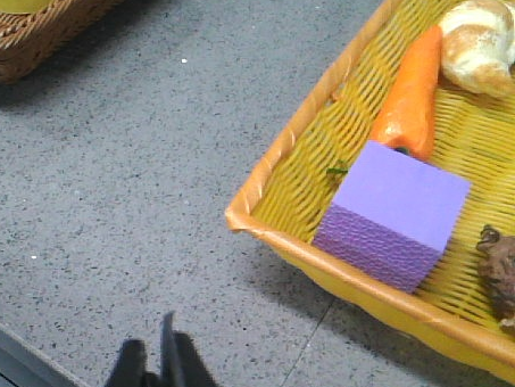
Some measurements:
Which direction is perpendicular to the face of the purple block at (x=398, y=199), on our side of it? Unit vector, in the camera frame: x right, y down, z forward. x=0.18, y=-0.66, z=-0.73
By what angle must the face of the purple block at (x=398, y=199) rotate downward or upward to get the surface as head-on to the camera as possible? Turn it 44° down.
